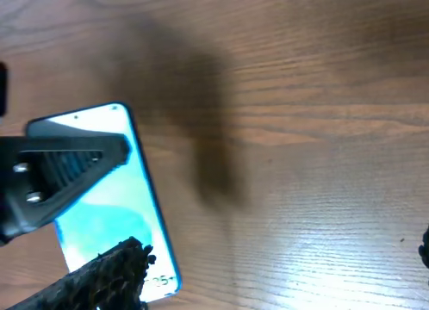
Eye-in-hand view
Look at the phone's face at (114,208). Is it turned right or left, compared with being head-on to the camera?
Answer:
left
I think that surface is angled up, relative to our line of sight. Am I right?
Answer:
no
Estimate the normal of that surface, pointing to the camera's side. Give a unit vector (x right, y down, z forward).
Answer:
x=-0.15, y=0.08, z=-0.99
